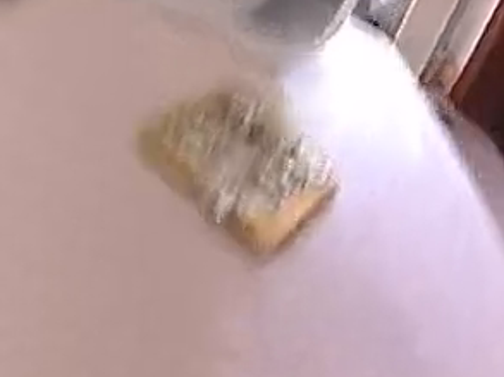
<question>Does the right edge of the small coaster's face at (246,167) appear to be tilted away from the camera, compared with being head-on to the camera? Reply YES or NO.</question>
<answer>YES</answer>
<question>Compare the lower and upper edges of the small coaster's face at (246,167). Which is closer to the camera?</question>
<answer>The lower edge</answer>
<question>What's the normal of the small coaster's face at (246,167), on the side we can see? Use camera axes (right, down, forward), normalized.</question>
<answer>[0.48, -0.75, -0.46]</answer>
